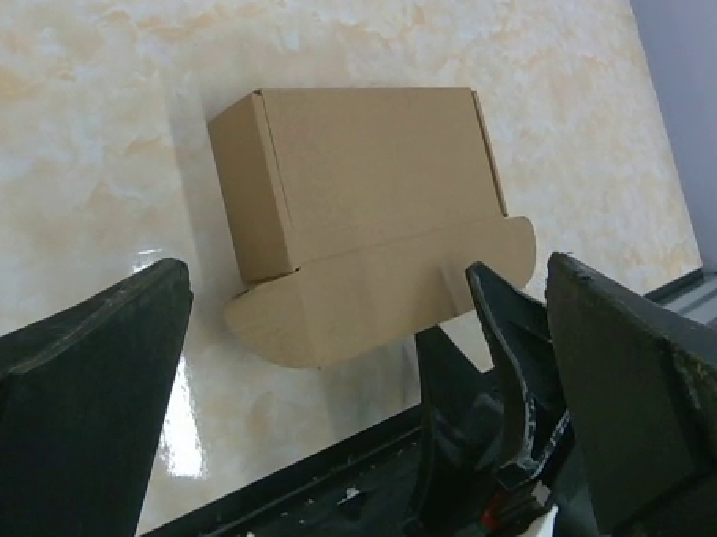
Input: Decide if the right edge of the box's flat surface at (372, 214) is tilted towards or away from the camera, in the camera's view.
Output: away from the camera
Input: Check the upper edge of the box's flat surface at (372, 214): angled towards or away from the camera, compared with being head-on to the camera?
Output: away from the camera
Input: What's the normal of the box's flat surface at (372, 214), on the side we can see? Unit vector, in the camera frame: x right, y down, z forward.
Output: x=0.63, y=-0.14, z=-0.77
